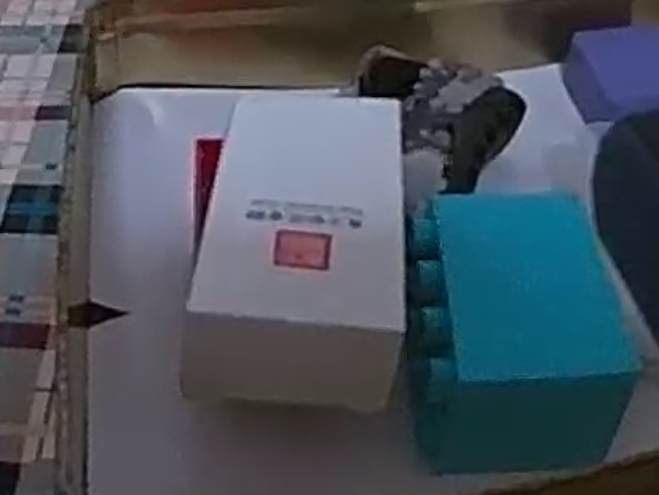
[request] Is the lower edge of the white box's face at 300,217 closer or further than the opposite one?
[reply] closer
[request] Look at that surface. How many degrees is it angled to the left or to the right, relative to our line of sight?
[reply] 7 deg to the right
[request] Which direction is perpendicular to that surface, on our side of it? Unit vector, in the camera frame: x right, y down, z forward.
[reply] x=0.10, y=-0.74, z=-0.67
